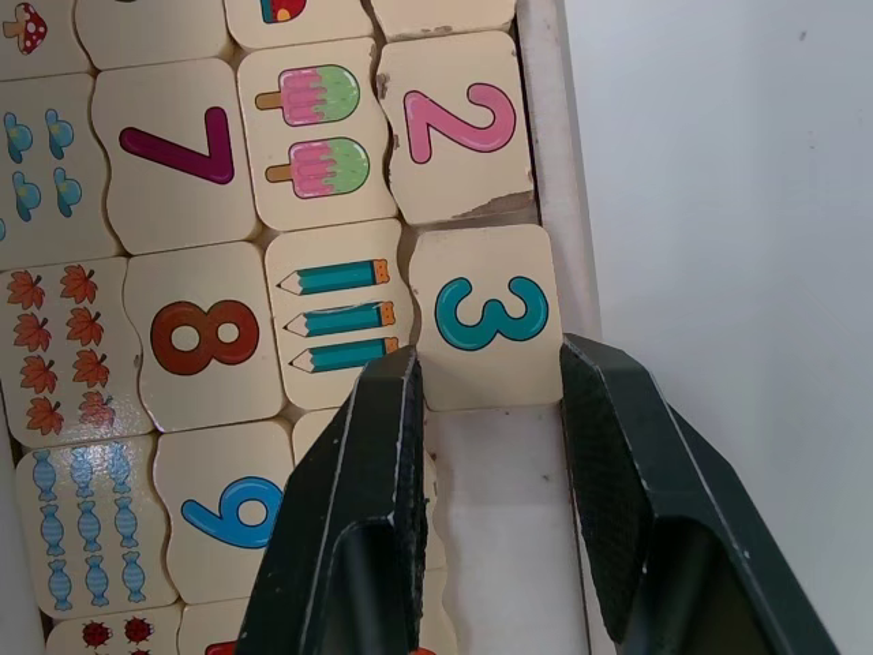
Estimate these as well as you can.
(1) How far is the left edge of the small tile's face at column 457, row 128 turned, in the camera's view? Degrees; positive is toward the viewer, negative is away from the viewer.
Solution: 5
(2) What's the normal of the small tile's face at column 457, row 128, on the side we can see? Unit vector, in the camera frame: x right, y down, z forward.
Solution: [0.04, 0.07, -1.00]
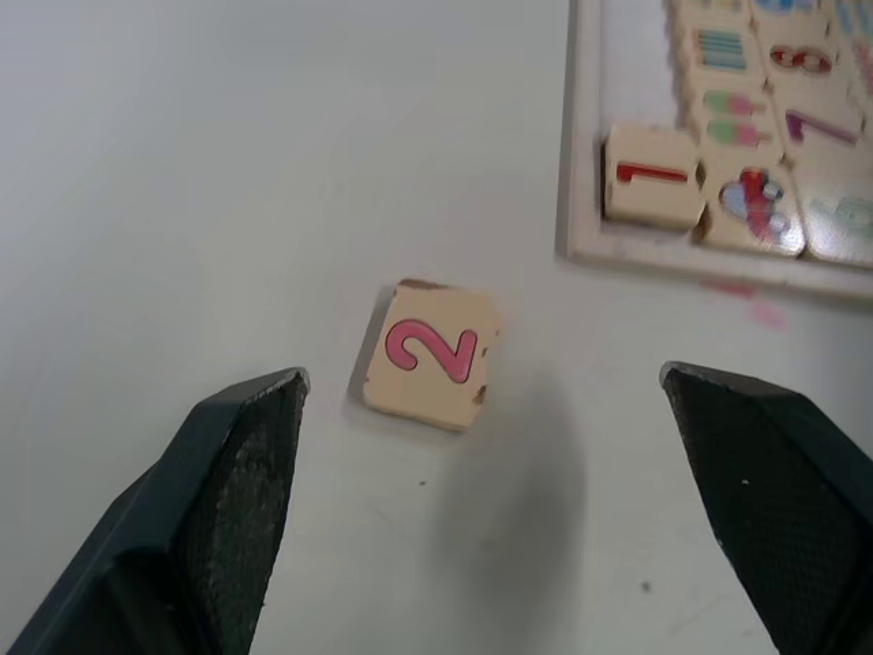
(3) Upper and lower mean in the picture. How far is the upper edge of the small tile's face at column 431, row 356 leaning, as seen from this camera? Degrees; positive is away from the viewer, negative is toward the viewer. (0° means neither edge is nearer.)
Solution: 25
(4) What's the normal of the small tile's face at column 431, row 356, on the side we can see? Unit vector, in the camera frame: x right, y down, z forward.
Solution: [0.05, -0.47, -0.88]
